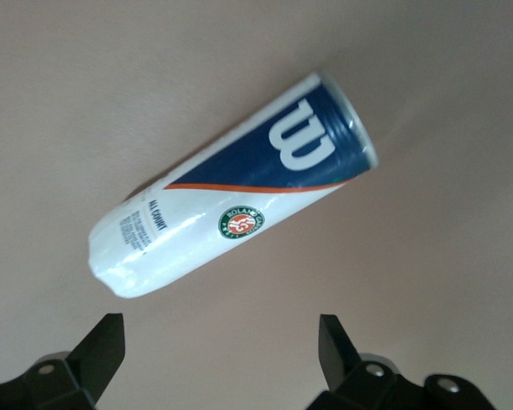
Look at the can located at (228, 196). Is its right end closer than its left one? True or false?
true

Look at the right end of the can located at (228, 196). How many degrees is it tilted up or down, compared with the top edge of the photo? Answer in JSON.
{"direction": "up", "degrees": 33}

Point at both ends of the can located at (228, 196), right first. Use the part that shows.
(356, 114) and (97, 280)

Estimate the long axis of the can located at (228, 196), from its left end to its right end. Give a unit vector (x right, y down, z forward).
[0.83, -0.51, -0.24]

